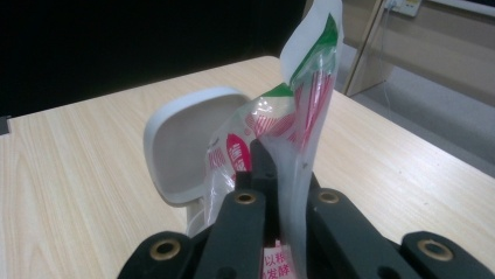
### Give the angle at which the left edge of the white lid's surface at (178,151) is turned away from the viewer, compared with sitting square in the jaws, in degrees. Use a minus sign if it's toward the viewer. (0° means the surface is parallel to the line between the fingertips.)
-42

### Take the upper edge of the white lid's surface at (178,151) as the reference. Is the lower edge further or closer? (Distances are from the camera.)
Further.

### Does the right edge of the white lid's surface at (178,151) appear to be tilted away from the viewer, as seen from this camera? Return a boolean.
True

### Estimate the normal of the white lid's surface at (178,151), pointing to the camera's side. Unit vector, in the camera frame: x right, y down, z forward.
[0.67, 0.49, -0.56]

